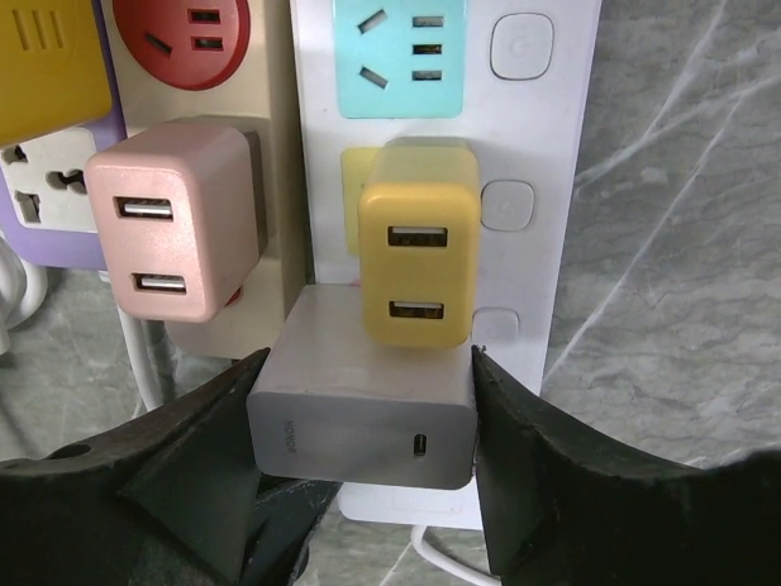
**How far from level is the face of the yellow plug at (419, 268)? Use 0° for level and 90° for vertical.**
3 degrees

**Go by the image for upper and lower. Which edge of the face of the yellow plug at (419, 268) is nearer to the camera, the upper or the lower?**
the upper edge

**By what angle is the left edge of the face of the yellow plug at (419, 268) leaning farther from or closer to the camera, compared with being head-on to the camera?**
6 degrees farther from the camera

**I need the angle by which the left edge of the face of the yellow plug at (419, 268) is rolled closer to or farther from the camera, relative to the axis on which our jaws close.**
8 degrees farther from the camera

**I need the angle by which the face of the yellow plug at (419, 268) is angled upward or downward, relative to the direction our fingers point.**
22 degrees upward

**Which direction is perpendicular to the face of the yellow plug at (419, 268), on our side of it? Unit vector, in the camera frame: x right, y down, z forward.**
(-0.15, 0.45, -0.88)

